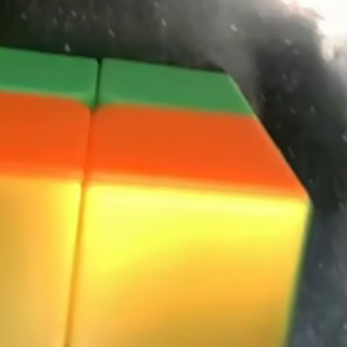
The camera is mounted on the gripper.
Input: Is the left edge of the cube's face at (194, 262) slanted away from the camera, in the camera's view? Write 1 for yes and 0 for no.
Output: 0
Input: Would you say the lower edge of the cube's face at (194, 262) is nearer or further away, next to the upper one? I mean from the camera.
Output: Further away
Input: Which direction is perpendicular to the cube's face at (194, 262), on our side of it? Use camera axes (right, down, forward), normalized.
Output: x=0.13, y=0.38, z=-0.92
